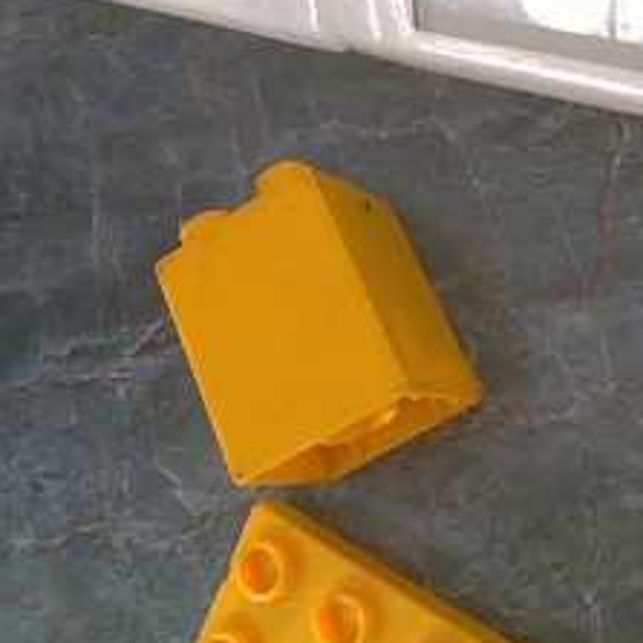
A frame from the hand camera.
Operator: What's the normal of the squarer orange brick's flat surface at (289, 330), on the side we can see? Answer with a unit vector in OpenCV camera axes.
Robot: [-0.47, -0.10, -0.88]
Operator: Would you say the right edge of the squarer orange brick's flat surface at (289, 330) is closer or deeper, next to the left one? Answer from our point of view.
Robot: closer
